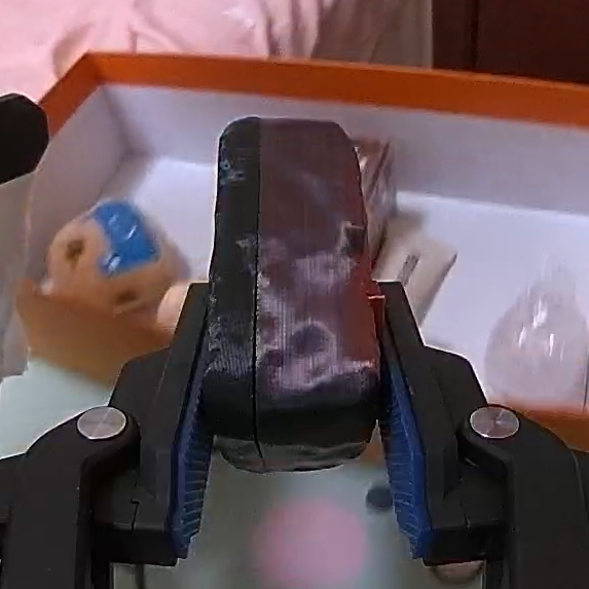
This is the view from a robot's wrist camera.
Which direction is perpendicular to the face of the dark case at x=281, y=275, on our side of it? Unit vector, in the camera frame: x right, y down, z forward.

(-0.03, -0.49, -0.87)

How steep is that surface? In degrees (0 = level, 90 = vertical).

9°

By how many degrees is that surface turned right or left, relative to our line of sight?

left by 3°

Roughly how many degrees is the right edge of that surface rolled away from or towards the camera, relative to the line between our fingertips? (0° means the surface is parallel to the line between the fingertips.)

towards by 2°

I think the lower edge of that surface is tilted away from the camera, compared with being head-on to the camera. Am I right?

no

